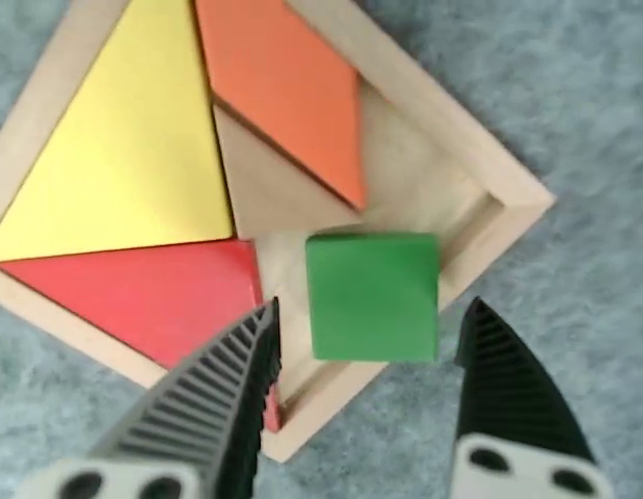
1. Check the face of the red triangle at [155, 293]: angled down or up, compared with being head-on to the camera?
down
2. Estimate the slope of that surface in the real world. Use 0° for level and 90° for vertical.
1 degree
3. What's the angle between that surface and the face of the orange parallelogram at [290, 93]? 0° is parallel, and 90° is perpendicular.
6 degrees
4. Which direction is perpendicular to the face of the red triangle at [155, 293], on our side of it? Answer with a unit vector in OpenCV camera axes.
[-0.06, 0.45, -0.89]
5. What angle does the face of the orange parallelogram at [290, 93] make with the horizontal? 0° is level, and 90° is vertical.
5 degrees
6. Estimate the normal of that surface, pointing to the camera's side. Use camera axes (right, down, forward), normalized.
[0.02, 0.41, -0.91]
